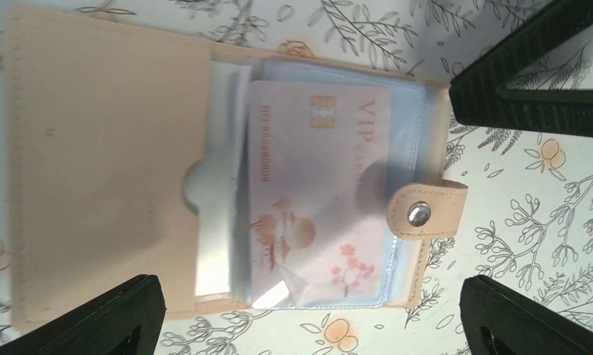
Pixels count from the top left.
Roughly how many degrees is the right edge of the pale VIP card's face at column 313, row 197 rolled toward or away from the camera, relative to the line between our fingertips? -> 14° away from the camera
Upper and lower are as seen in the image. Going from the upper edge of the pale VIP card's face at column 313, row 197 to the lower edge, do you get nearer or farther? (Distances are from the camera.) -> farther
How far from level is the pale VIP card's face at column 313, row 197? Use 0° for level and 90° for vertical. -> 0°
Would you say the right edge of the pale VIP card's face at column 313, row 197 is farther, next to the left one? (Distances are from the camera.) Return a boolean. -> true
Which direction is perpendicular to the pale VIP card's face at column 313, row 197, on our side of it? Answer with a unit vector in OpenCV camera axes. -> x=0.19, y=0.18, z=-0.97
